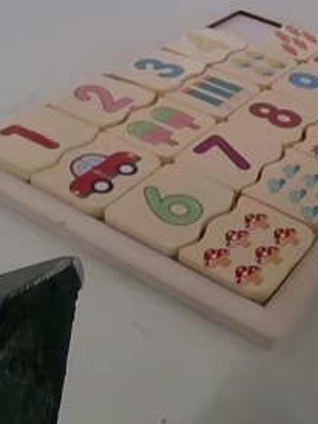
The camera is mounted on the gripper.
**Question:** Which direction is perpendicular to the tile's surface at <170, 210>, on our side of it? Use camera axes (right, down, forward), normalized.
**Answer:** [0.08, -0.77, -0.64]

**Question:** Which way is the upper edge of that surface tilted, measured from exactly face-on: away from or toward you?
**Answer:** Away from me

